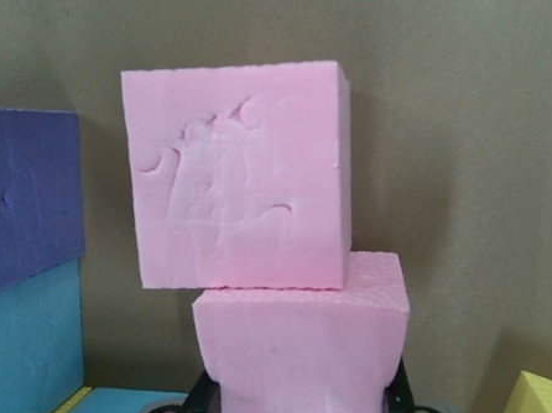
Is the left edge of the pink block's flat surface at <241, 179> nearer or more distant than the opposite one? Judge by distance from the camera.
More distant.
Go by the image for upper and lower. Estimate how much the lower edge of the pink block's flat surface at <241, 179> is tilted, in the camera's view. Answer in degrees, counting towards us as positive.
-7
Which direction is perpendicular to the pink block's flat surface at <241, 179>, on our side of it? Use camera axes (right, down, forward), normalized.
x=-0.14, y=0.18, z=-0.97
